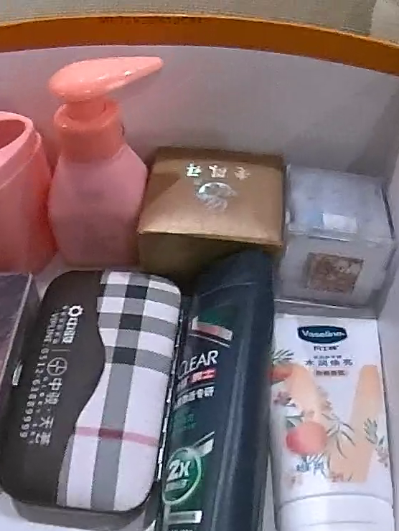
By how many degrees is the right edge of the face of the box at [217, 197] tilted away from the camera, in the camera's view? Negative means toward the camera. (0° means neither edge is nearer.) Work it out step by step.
Normal (right, down, forward): [0.00, -0.66, -0.75]
Result: 2

